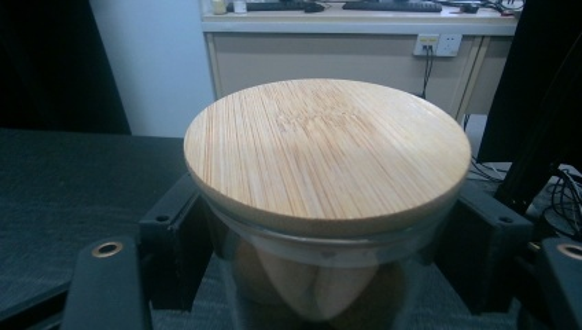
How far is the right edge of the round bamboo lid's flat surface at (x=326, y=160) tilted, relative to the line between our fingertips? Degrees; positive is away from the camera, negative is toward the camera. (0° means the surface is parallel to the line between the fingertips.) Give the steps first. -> Normal (right, down, forward): x=-0.01, y=-0.79, z=-0.61
Line between the fingertips: x=1.00, y=0.01, z=0.01
Result: -1
